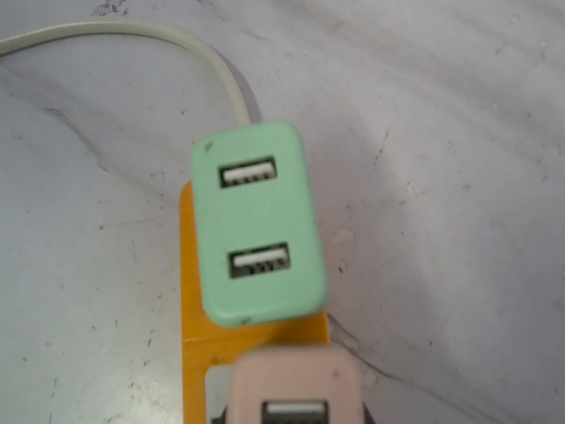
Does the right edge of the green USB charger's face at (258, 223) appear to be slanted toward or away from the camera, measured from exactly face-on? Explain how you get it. Normal (right, down, forward): x=-0.12, y=-0.28, z=-0.95
Result: Toward the camera.
